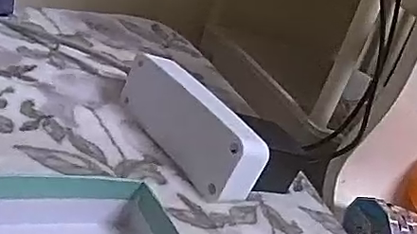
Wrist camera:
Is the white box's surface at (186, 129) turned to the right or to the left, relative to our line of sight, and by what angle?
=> 43 degrees left
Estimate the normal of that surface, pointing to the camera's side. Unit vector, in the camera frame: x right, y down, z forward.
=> x=-0.65, y=-0.10, z=-0.75
